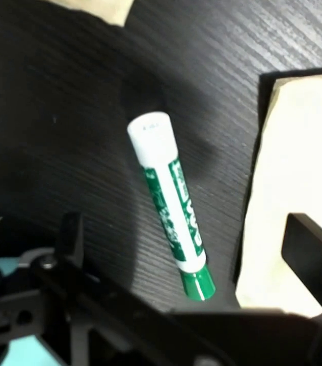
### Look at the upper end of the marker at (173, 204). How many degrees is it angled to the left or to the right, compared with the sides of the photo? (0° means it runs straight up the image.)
18 deg to the left

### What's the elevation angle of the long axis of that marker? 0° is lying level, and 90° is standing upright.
4 deg

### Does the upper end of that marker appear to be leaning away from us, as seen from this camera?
No

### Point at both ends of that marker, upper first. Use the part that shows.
(144, 113) and (204, 300)

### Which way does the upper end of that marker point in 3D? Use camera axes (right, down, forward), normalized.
x=-0.26, y=-0.80, z=-0.53

